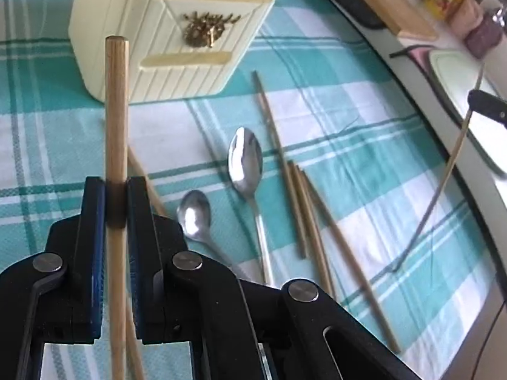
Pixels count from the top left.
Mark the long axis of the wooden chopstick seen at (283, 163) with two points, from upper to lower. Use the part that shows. (252, 71) and (307, 257)
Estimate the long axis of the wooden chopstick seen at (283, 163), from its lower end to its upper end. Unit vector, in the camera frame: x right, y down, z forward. (-0.22, -0.88, 0.41)
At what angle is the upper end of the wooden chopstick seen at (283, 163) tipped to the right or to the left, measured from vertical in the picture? 16 deg left
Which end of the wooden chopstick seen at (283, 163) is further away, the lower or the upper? upper
